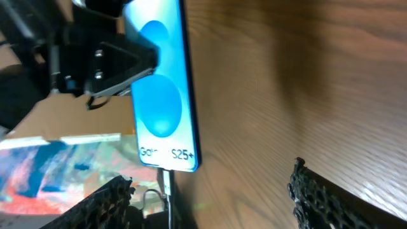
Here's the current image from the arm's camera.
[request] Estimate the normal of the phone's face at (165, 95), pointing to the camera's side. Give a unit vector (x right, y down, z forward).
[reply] x=-0.58, y=0.12, z=-0.81
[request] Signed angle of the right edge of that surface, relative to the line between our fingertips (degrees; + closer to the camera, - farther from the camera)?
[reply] 36
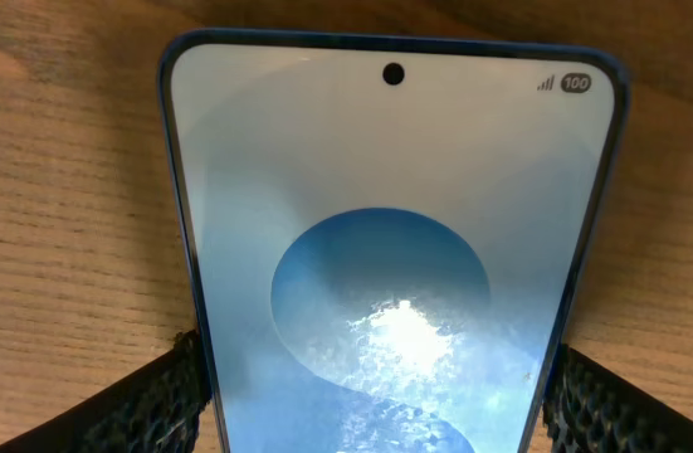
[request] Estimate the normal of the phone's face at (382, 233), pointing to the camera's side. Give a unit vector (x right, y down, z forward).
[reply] x=-0.09, y=0.39, z=-0.92
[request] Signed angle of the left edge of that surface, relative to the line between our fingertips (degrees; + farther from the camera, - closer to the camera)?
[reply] 1
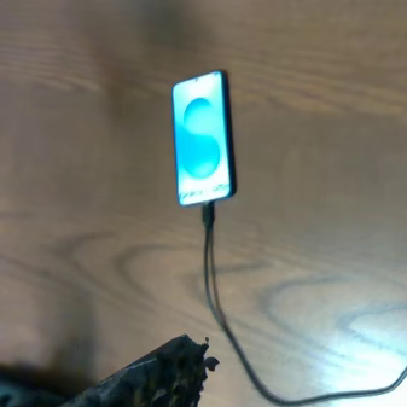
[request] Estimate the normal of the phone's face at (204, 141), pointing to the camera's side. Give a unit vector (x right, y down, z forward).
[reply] x=-0.64, y=-0.13, z=-0.76
